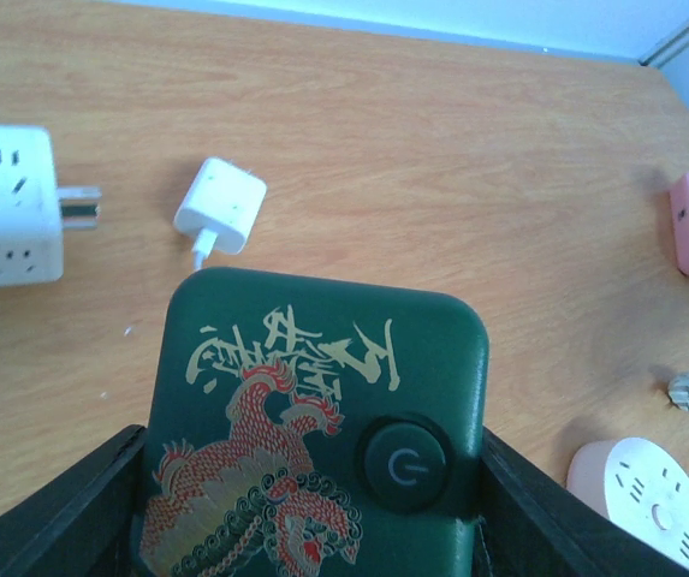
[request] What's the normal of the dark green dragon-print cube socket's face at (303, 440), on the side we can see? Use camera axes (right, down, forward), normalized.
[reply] x=0.02, y=-0.17, z=-0.98
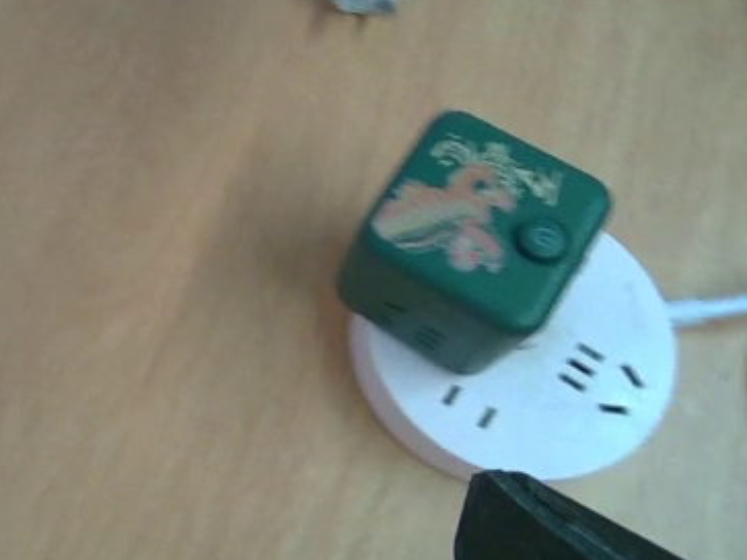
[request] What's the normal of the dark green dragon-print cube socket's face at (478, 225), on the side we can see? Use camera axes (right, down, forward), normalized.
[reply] x=0.19, y=-0.32, z=-0.93
